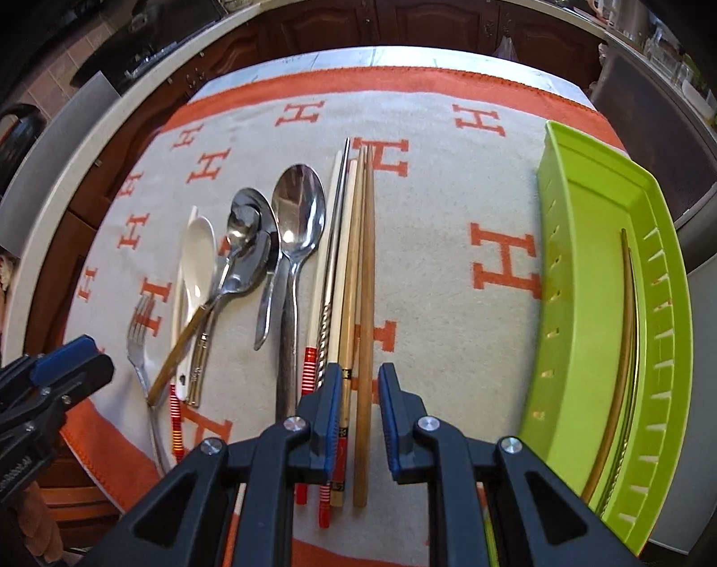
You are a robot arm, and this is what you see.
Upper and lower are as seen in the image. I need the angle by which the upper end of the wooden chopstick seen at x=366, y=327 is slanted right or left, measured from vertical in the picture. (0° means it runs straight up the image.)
1 degree right
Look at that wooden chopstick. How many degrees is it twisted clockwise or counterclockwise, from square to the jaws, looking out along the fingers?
2 degrees clockwise
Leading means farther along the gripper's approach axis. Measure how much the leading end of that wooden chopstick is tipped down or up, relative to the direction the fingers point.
57 degrees up
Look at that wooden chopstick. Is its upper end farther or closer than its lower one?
farther
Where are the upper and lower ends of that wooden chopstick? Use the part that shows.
x=370, y=145 and x=360, y=507
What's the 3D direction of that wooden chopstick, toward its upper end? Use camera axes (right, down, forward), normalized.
[0.03, -0.93, 0.37]
